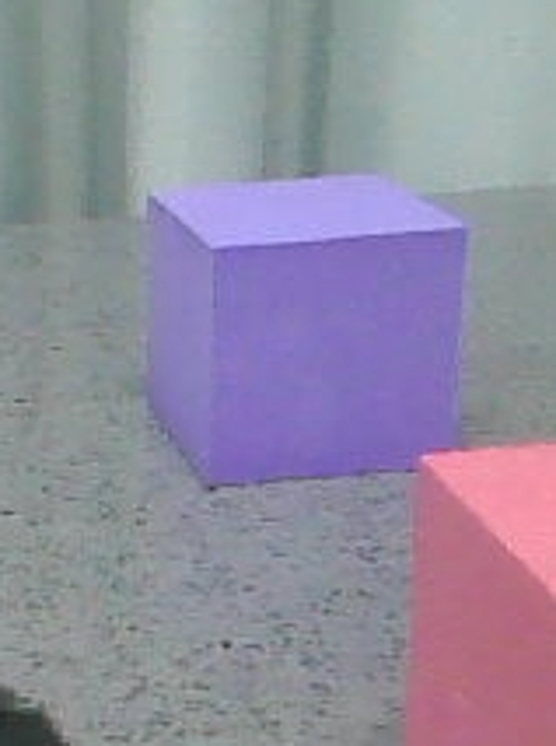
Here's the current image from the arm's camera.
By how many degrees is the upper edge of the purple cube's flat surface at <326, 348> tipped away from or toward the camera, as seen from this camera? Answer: Toward the camera by 20 deg
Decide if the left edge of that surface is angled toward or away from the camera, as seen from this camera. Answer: Toward the camera
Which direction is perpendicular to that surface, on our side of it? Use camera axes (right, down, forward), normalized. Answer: x=0.31, y=0.33, z=-0.89
